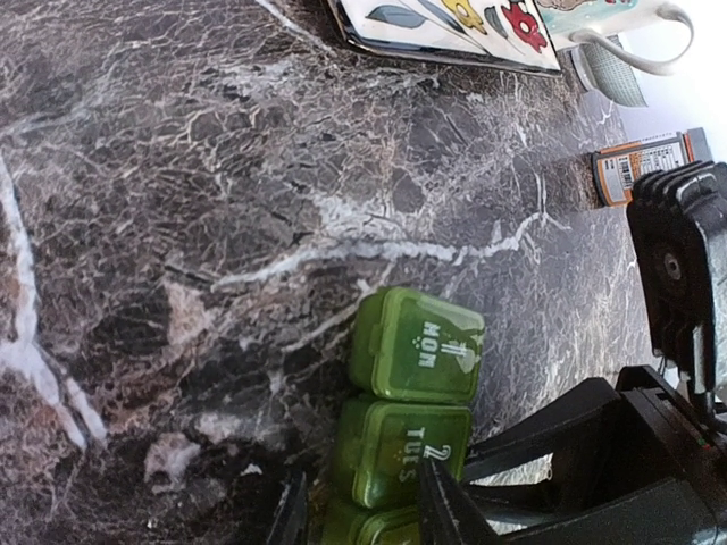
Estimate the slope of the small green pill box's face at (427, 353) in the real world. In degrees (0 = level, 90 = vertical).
4°
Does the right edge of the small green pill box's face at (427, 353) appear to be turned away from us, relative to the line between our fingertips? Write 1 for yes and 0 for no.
1
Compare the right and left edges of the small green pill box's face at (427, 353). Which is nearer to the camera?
left
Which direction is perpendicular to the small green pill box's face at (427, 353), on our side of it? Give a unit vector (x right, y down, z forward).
(0.60, -0.14, -0.79)
